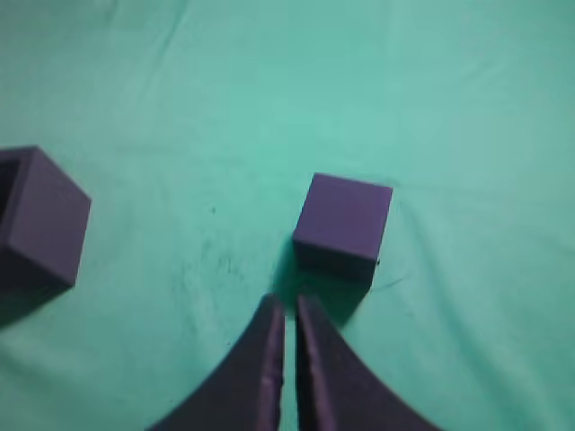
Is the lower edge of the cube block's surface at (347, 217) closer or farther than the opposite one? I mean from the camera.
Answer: closer
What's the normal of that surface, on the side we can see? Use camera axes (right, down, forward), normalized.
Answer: x=-0.11, y=-0.48, z=-0.87
